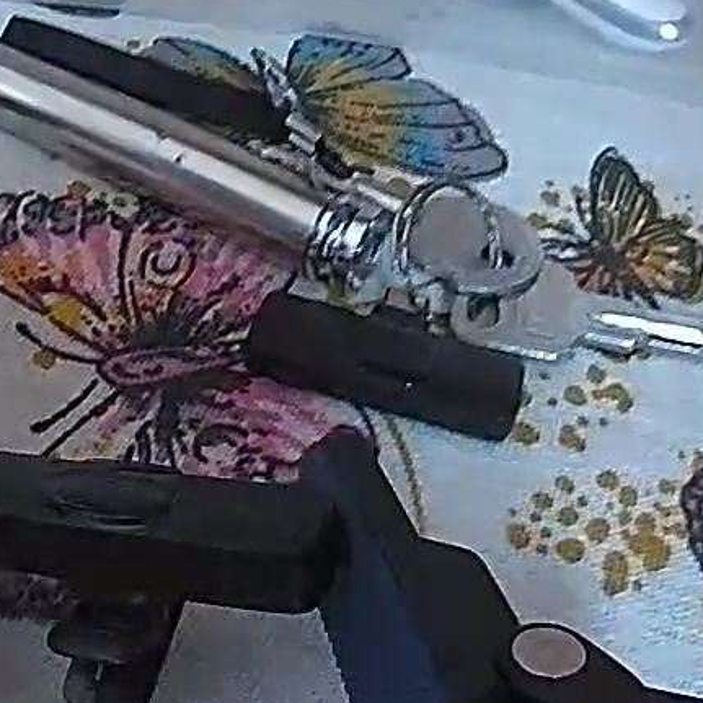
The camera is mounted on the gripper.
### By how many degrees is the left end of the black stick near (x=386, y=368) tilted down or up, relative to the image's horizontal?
18 degrees up

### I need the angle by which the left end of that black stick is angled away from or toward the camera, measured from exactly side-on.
6 degrees away from the camera

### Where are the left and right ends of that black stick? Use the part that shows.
(x=250, y=324) and (x=522, y=411)

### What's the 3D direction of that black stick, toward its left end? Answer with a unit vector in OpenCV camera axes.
x=-0.94, y=-0.30, z=0.14

